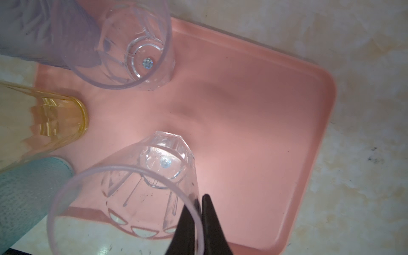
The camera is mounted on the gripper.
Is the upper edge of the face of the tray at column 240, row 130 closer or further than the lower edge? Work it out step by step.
Normal (right, down, forward): [0.06, 0.14, -0.99]
Result: closer

